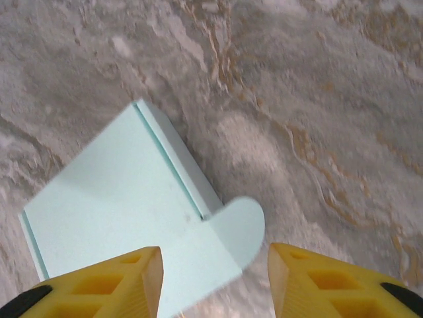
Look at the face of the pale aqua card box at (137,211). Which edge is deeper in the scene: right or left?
Left
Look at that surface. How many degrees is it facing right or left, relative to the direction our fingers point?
24° left
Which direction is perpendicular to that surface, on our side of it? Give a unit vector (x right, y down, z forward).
[-0.37, -0.09, -0.93]
